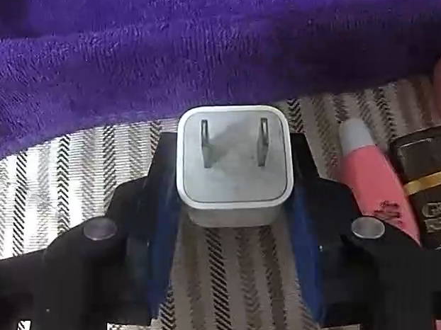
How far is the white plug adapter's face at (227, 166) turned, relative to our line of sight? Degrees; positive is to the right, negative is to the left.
1
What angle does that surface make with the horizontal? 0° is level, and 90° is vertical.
3 degrees
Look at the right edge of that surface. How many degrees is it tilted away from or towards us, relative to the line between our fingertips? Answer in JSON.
{"direction": "none", "degrees": 0}
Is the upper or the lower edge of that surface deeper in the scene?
the upper edge
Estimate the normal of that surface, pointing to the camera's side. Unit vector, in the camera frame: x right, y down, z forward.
(0.00, -0.33, -0.94)
